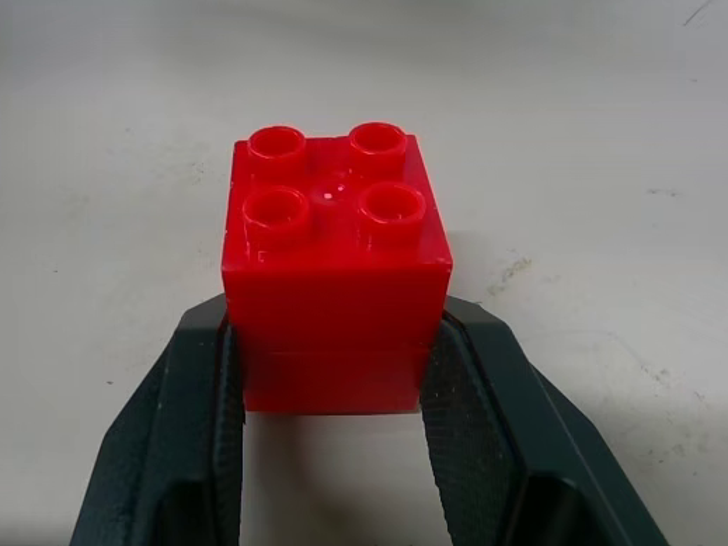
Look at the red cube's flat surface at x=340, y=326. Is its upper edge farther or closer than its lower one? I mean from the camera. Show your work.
Normal (right, down, forward): x=0.08, y=0.66, z=-0.75
Result: closer
